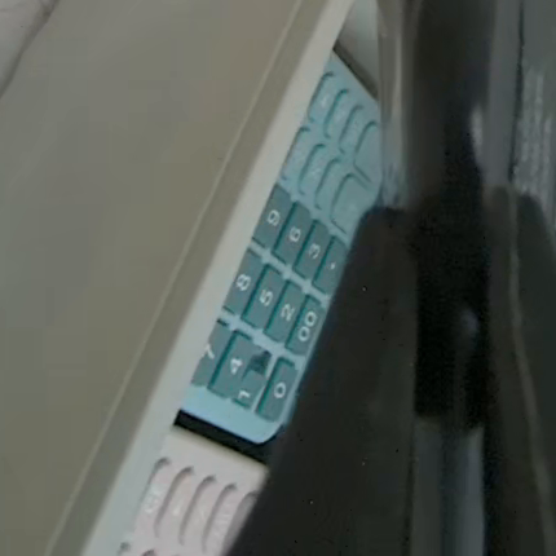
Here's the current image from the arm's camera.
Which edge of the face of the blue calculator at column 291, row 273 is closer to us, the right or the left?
Left.
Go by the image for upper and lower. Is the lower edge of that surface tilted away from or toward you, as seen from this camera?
Away.
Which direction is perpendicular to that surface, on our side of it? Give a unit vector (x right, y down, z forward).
x=0.75, y=0.34, z=-0.56
